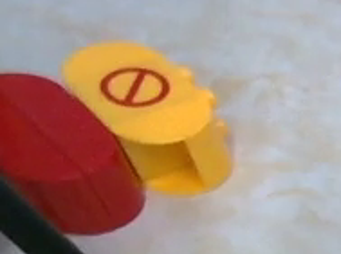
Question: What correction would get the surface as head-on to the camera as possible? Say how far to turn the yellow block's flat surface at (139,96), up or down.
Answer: Turn it down by 47 deg

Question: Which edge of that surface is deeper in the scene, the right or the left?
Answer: Left

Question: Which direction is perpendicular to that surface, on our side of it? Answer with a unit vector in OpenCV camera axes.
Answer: x=-0.20, y=-0.70, z=-0.68

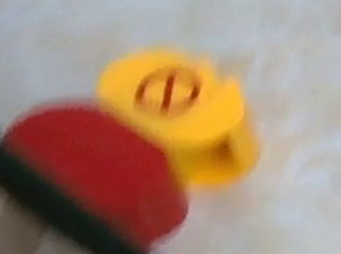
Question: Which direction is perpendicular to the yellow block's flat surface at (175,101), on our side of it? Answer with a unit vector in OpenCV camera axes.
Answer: x=-0.25, y=-0.60, z=-0.76

